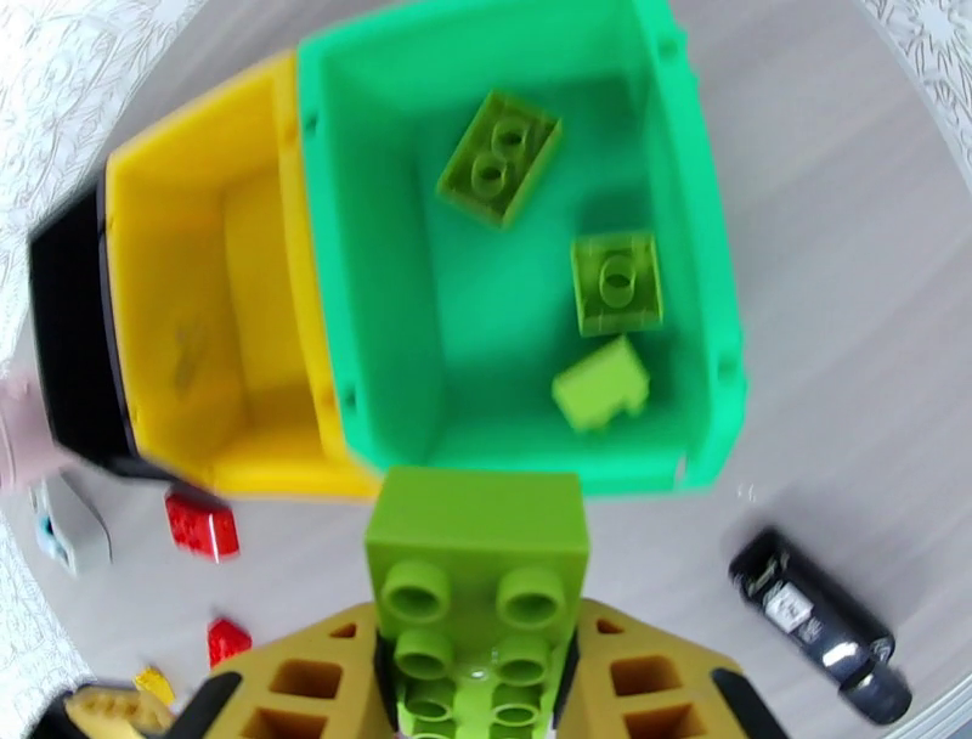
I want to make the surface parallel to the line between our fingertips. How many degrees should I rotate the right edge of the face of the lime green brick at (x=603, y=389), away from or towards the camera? Turn it away from the camera by 9 degrees
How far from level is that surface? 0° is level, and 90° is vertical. 8 degrees
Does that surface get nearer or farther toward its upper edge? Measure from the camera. Nearer
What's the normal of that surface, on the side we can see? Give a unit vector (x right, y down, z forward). (-0.15, 0.25, -0.96)
